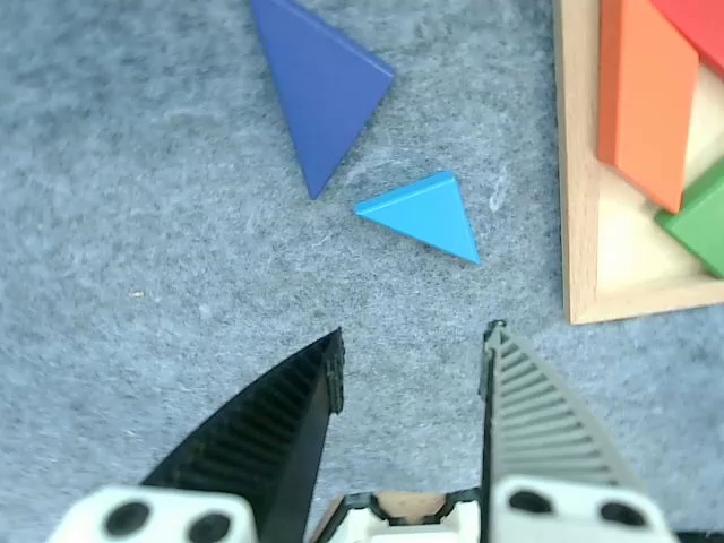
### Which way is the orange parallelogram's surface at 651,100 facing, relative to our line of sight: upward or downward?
Down

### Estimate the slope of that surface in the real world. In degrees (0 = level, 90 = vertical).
1 degree

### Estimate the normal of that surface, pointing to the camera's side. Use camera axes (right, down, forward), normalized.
[-0.01, 0.57, -0.82]

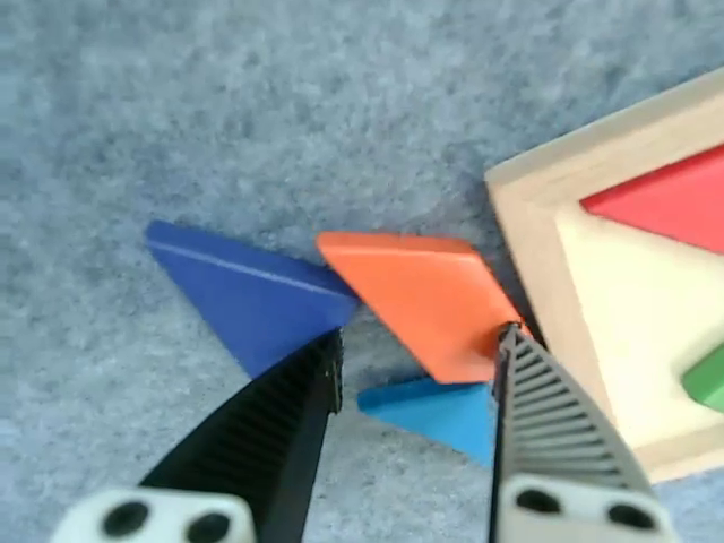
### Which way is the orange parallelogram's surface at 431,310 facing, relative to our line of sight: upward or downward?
Down

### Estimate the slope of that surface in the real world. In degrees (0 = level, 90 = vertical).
4 degrees

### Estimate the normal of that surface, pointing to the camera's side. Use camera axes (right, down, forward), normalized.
[0.04, 0.67, -0.74]

